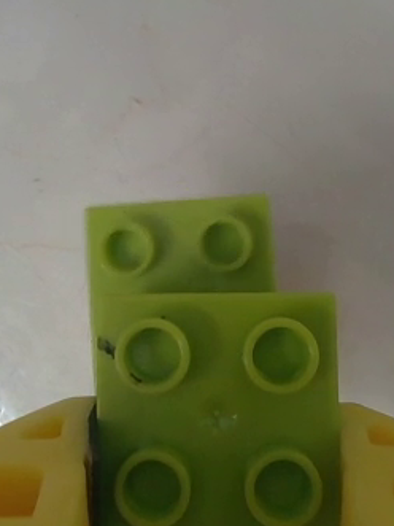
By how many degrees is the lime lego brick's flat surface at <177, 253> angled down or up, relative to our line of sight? 1° up
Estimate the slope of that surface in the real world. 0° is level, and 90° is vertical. 1°
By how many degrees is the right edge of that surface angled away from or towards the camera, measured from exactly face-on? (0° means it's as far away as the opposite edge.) 8° towards
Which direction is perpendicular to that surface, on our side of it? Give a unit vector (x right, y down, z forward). x=-0.11, y=0.01, z=-0.99
